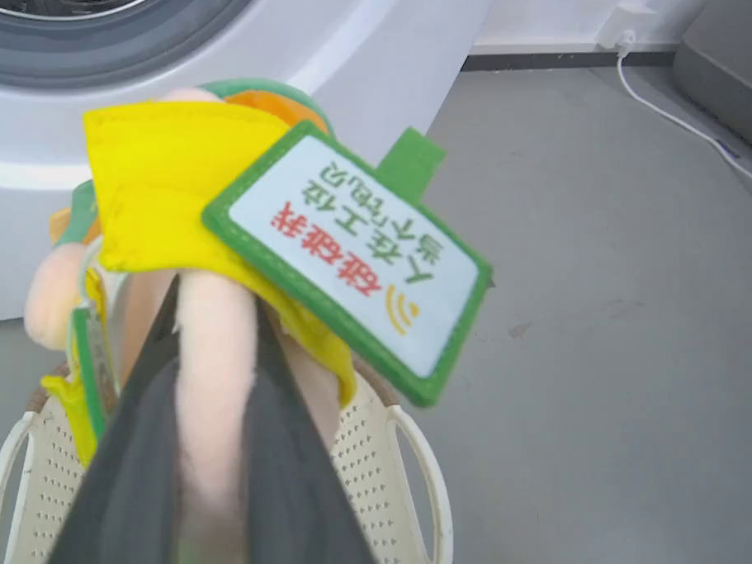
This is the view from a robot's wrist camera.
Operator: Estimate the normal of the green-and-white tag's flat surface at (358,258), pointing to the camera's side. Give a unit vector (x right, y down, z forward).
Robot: [0.49, -0.39, -0.78]
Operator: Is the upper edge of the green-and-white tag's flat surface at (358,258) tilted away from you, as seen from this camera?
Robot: Yes.
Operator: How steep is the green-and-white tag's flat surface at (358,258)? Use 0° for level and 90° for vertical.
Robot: 13°.
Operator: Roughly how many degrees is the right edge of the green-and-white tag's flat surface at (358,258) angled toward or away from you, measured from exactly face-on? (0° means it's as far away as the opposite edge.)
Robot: Away by 30°.
